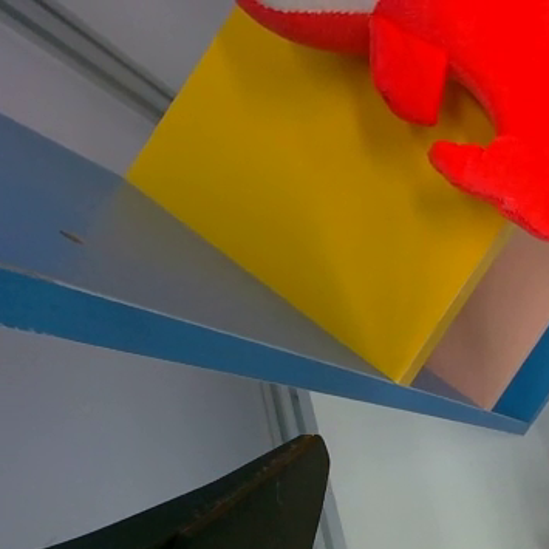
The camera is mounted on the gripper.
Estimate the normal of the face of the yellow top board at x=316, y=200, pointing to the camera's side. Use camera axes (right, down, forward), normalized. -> (-0.58, -0.27, -0.77)
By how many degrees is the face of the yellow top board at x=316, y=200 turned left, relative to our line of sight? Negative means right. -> 34
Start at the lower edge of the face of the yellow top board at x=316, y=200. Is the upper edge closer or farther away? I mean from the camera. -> farther away
